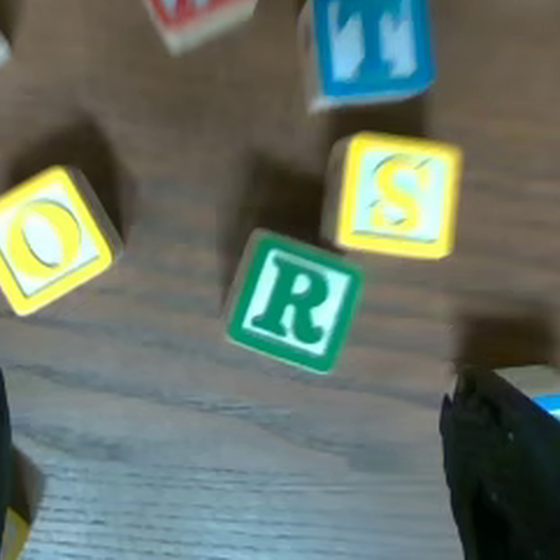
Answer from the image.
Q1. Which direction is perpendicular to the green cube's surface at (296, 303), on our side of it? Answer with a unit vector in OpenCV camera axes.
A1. (0.09, 0.12, -0.99)

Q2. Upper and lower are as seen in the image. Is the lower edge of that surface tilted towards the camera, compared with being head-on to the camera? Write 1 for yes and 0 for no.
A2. 0

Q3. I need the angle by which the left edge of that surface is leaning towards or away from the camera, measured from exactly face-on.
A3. towards by 6°

